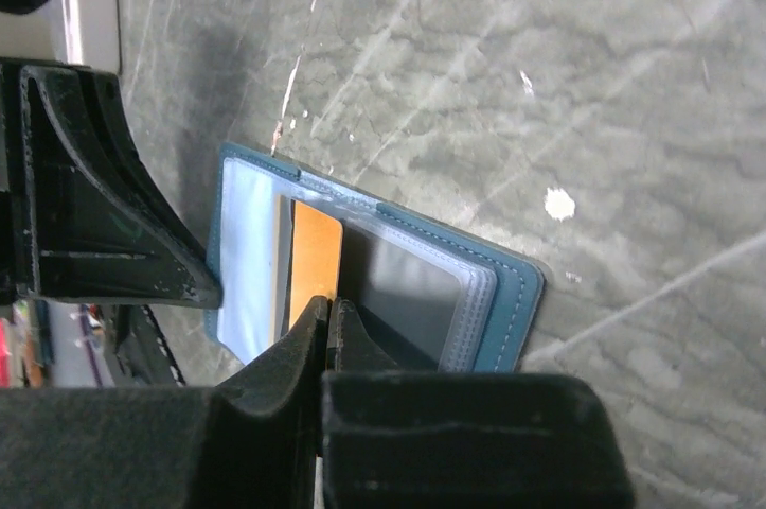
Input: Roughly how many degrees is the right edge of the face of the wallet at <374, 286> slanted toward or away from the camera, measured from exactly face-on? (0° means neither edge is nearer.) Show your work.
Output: Normal (right, down, forward): [-0.69, 0.12, -0.71]
Result: toward the camera by 46°
